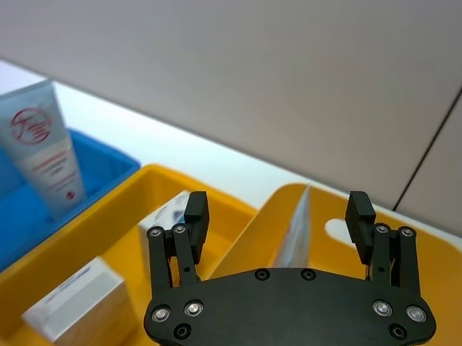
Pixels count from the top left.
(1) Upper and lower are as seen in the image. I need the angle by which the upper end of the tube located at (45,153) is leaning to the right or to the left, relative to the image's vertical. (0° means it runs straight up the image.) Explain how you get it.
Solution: Ends: upper (13,85); lower (72,213)
Result: Left by 25°.
